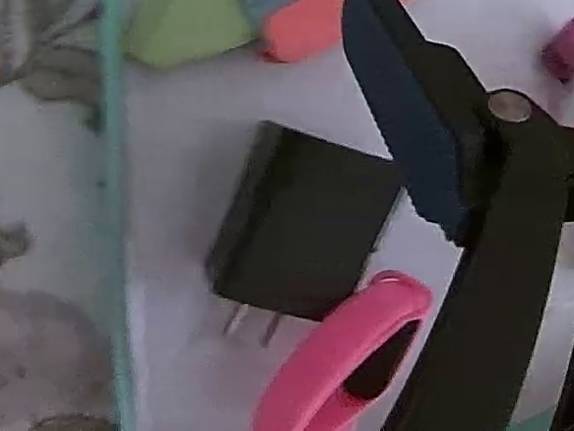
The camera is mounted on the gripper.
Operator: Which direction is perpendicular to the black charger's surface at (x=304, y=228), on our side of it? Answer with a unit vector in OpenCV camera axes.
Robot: x=0.22, y=0.29, z=-0.93
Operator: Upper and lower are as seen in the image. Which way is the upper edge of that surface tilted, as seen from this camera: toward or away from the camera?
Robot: Toward the camera.
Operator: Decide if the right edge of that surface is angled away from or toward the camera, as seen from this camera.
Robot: Away from the camera.
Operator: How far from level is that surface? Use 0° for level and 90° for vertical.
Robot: 7°.
